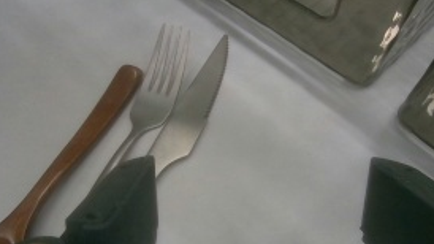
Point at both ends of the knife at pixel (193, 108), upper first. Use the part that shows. (231, 37) and (156, 176)
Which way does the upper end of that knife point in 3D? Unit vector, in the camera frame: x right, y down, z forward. [0.37, -0.76, 0.54]
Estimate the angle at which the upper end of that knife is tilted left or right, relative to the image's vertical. 28 degrees right.
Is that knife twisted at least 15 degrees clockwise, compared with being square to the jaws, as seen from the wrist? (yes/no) Yes.
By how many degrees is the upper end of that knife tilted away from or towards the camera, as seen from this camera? 35 degrees away.
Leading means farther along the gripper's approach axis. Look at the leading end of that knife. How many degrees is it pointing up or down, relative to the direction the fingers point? 42 degrees up.
